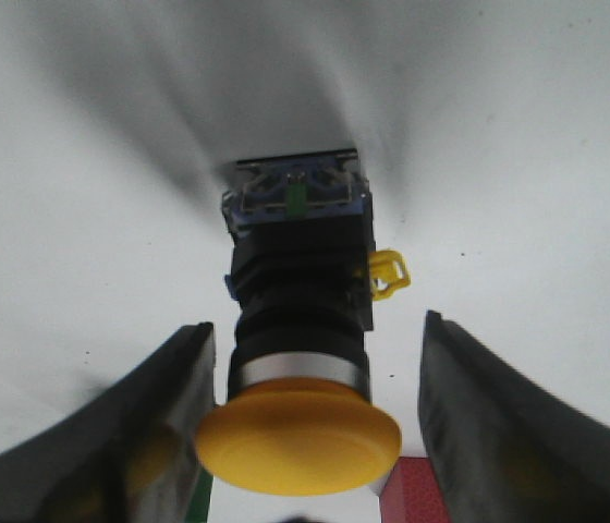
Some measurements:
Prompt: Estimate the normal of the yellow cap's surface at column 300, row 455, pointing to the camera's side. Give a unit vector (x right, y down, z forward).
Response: (-0.01, 0.70, -0.71)

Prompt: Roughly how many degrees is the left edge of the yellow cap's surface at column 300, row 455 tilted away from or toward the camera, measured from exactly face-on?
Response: 2° away

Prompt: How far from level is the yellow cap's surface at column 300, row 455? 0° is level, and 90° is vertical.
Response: 5°

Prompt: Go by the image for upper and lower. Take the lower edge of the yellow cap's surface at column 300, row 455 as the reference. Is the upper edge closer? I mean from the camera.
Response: Yes

